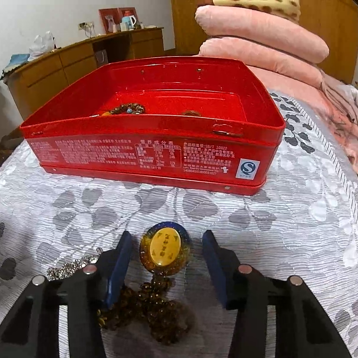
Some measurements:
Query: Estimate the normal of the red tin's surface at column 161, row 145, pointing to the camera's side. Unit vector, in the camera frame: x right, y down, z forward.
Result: (-0.16, 0.73, -0.66)
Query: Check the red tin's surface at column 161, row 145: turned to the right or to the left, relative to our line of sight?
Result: left
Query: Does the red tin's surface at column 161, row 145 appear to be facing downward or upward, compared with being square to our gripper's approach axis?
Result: down
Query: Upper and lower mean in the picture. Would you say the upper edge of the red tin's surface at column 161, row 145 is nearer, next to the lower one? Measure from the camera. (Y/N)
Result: Y
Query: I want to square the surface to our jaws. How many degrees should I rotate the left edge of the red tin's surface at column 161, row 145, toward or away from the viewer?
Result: turn it 12° toward the viewer
